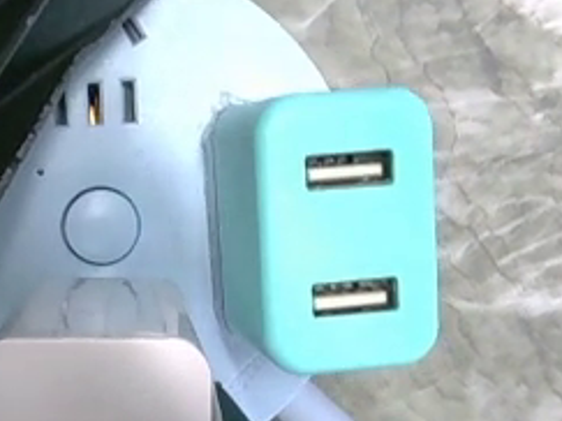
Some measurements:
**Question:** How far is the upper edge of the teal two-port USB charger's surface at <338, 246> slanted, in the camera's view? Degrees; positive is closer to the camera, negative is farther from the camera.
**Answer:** 11

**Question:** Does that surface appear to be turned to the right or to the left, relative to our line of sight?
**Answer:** Right

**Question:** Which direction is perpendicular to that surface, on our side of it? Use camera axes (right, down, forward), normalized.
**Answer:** (0.09, 0.15, -0.98)

